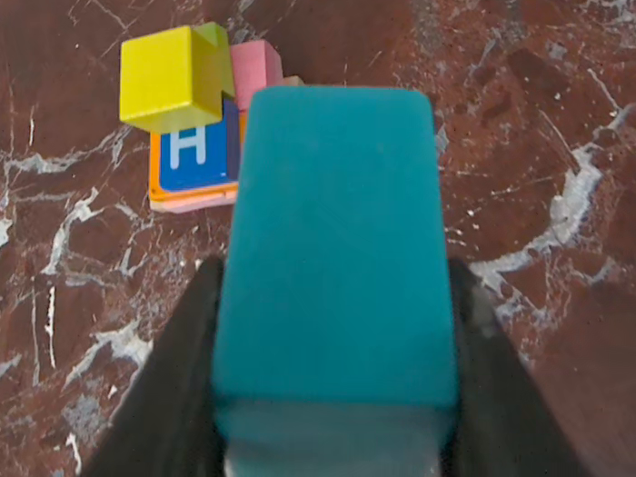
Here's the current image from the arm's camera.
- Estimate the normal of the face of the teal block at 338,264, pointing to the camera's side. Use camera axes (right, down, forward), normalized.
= [0.00, -0.41, -0.91]
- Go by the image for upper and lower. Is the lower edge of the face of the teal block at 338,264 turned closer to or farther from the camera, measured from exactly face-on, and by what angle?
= 22° closer.
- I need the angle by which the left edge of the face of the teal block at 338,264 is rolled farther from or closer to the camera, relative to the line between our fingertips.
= 0°.
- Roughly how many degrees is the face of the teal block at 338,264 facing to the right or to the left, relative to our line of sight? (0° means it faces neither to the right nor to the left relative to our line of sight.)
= 2° right.
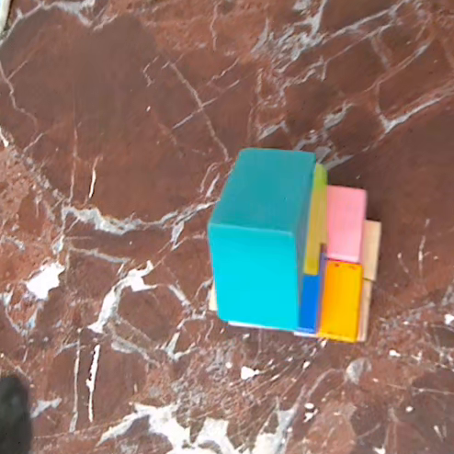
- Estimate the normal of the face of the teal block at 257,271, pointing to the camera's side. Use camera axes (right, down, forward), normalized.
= [-0.27, 0.66, -0.70]
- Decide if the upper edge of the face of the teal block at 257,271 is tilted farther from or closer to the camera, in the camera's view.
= Closer.
